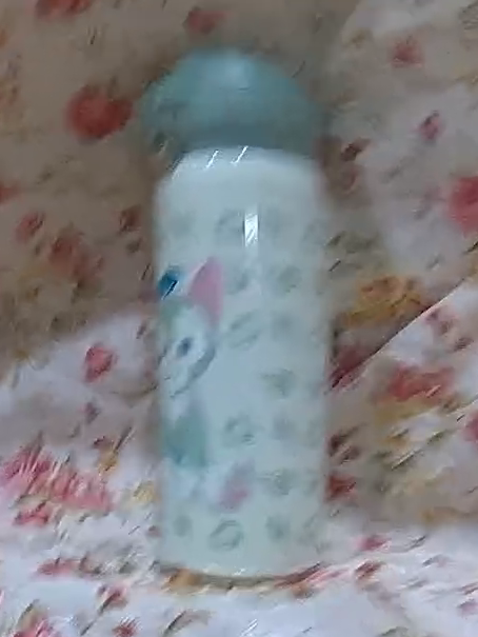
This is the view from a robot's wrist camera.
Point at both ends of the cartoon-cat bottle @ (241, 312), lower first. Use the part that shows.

(240, 578) and (224, 51)

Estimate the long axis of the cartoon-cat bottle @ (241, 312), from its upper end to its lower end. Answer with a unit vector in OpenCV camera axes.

(0.01, 1.00, -0.08)

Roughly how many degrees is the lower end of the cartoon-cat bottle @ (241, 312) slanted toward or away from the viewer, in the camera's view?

5° toward the viewer

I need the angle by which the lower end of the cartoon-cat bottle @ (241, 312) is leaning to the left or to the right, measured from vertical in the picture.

2° to the right

